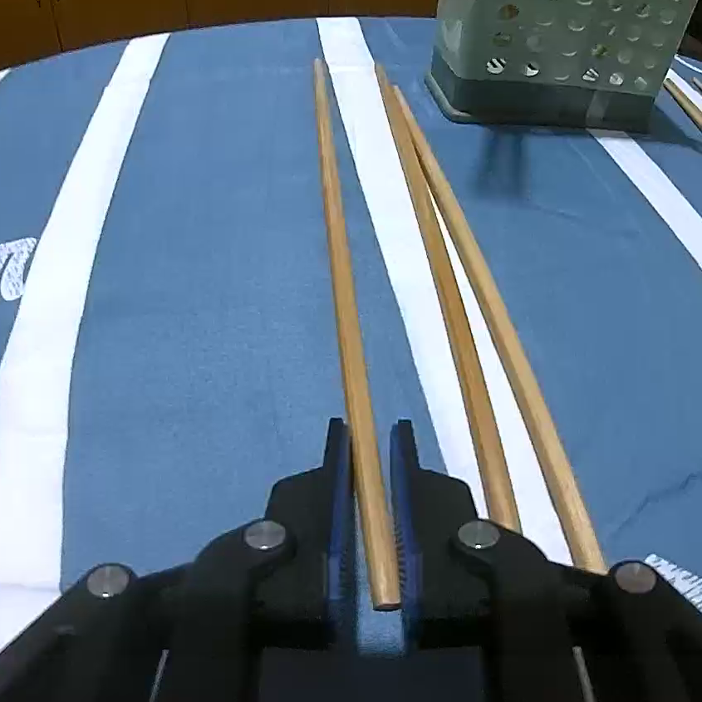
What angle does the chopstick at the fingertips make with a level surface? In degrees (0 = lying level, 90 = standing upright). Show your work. Ends: upper (316, 59); lower (388, 609)
Axis, lower to upper (right, down, forward): (-0.10, -0.80, 0.59)
Up: (0.03, -0.56, -0.83)
Result: 3°
